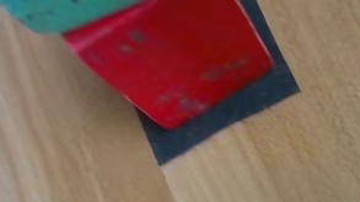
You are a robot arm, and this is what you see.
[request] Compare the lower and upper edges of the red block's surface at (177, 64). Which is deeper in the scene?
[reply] Lower
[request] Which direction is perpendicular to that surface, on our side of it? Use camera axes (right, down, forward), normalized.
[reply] [0.35, 0.72, -0.60]
